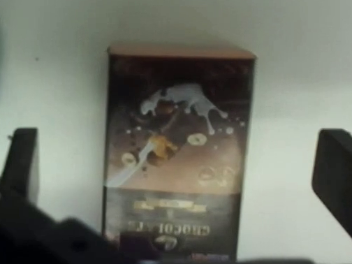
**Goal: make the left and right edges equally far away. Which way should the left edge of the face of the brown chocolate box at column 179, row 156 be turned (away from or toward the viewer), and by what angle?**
Turn it 6° away from the viewer.

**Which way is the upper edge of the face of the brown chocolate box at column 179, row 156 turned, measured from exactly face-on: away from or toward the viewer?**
Toward.

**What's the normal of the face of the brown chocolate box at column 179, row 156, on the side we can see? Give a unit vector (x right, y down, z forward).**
[0.10, 0.29, -0.95]

